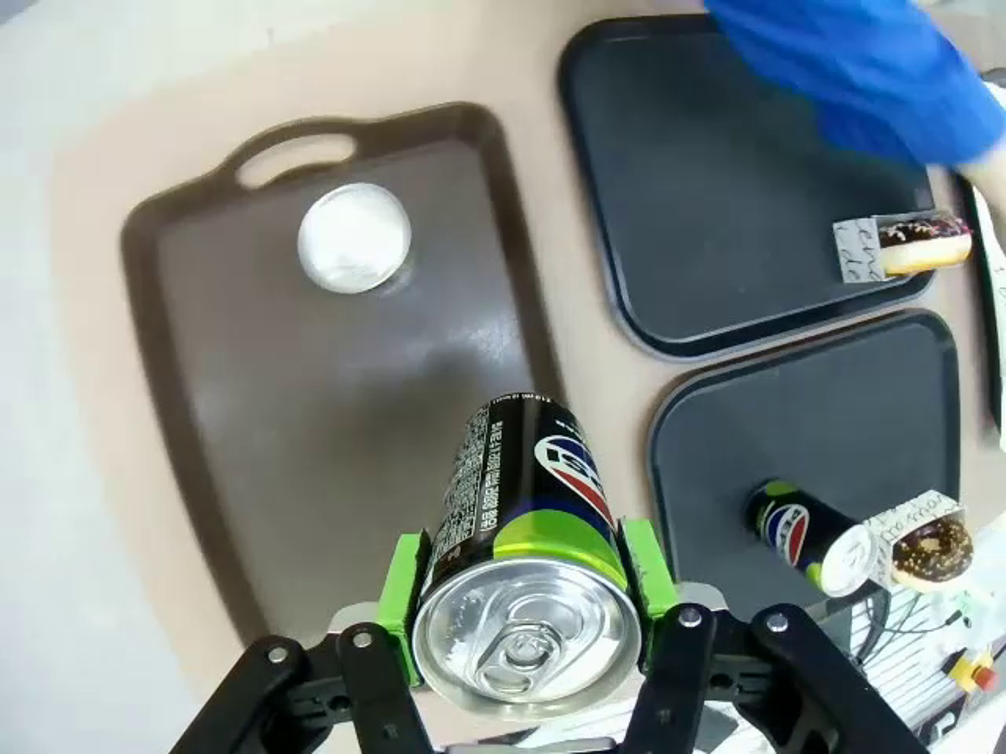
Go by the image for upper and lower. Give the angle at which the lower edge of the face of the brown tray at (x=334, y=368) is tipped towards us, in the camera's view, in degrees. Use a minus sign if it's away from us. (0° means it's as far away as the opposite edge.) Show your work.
Normal (right, down, forward): (0.08, 0.12, -0.99)
Result: -6
